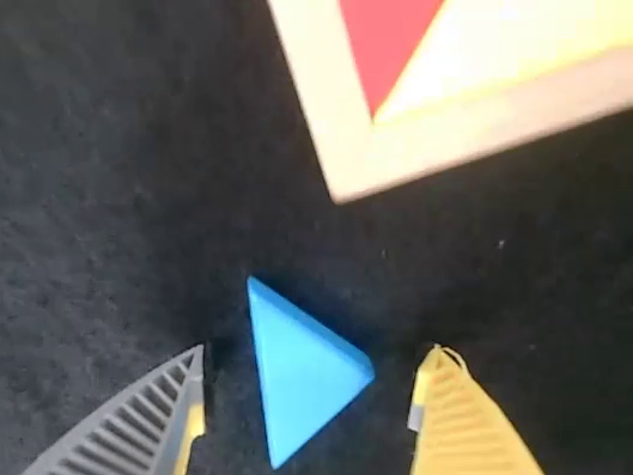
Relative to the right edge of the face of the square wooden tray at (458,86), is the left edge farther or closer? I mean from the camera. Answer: Closer
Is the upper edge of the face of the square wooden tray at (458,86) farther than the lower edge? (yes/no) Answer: No
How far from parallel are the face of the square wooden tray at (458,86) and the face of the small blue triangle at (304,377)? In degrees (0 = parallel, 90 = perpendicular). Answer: 5 degrees
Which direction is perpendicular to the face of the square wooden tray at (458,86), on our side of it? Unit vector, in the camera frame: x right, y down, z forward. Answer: x=0.14, y=0.42, z=-0.89
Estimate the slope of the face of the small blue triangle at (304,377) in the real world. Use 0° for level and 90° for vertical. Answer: 3 degrees
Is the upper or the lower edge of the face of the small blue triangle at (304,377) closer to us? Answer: The upper edge
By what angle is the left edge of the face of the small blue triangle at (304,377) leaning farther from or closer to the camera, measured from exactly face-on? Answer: 7 degrees closer to the camera
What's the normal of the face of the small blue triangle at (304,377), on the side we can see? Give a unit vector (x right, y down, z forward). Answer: x=0.13, y=0.34, z=-0.93
